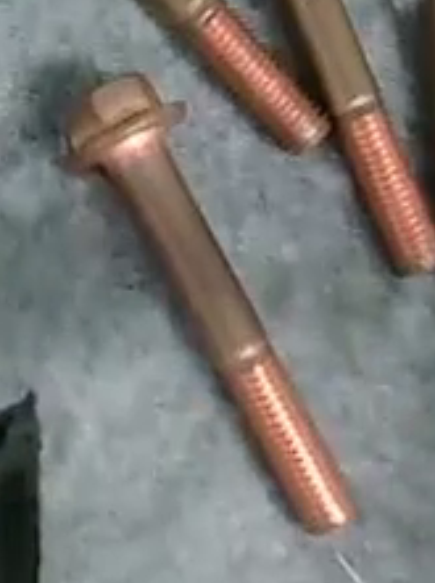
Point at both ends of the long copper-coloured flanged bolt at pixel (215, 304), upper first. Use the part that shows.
(98, 87) and (337, 529)
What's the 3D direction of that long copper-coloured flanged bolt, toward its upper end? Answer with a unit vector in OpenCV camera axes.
[-0.48, -0.88, 0.00]
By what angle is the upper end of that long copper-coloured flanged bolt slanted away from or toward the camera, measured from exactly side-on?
0°
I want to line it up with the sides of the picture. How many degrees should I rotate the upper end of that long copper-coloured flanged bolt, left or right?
turn it 28° right
